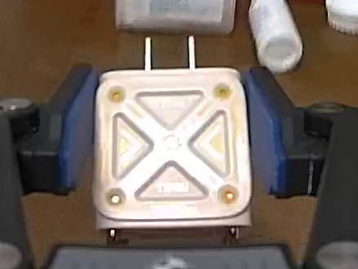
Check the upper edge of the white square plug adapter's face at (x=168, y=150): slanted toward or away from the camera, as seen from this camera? away
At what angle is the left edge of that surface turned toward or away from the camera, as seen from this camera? 2 degrees away
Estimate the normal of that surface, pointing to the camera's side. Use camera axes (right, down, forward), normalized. x=-0.01, y=-0.50, z=-0.86
